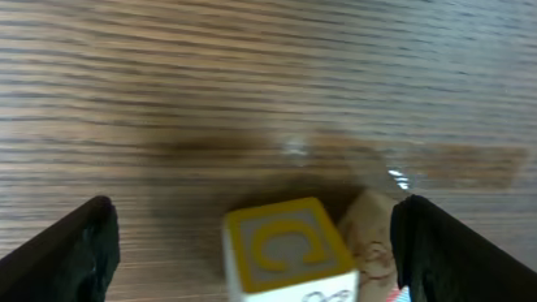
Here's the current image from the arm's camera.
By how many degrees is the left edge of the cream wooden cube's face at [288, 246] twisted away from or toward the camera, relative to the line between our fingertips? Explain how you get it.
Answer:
Normal (right, down, forward): (-0.03, -0.80, -0.60)
Line between the fingertips: (1.00, 0.01, 0.02)
Result: 3° away
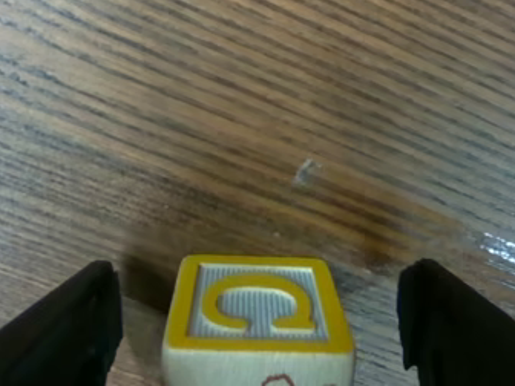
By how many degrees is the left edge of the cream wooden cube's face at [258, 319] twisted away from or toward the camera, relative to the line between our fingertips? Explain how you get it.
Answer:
Normal (right, down, forward): (0.03, -0.88, -0.47)
Line between the fingertips: (1.00, 0.01, -0.02)
Result: 2° toward
